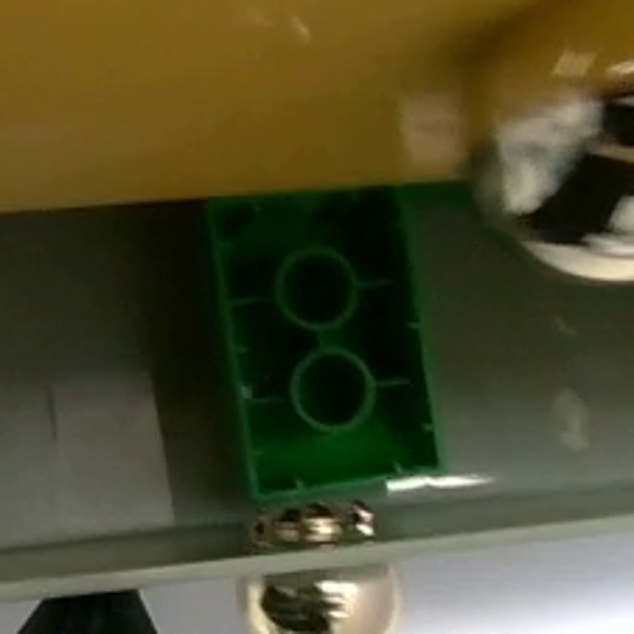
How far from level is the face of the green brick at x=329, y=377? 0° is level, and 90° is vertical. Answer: 9 degrees.
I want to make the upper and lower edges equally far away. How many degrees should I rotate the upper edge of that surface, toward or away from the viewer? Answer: Turn it 4 degrees toward the viewer.
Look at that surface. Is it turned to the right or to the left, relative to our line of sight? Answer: To the right.
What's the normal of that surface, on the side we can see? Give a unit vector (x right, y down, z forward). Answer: x=0.15, y=-0.13, z=-0.98
